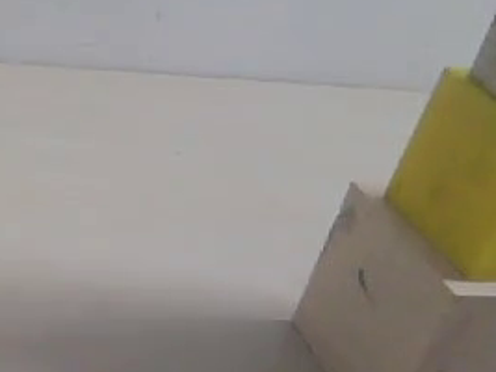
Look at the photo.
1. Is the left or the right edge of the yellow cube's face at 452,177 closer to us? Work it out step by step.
Normal (right, down, forward): x=-0.87, y=-0.03, z=-0.49
Result: The right edge.
